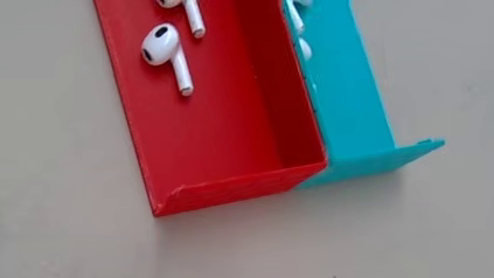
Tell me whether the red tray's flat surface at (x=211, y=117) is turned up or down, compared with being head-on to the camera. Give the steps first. Normal (right, down, forward): (0.39, -0.43, -0.81)
Result: up
